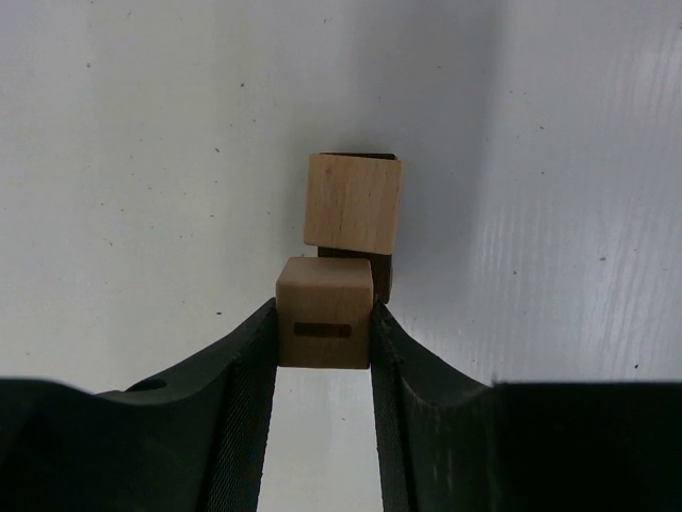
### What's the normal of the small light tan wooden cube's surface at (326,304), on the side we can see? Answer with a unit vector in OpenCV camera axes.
(-0.10, 0.21, -0.97)

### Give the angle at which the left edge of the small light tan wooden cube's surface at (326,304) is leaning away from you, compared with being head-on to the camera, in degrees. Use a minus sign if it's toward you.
8

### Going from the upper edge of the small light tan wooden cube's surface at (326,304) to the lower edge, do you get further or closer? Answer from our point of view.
further

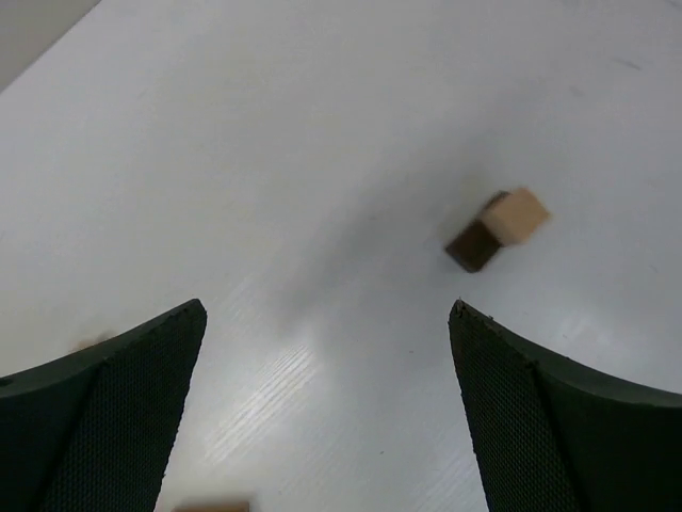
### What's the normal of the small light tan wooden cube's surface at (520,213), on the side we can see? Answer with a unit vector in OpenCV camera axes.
(-0.01, -0.14, -0.99)

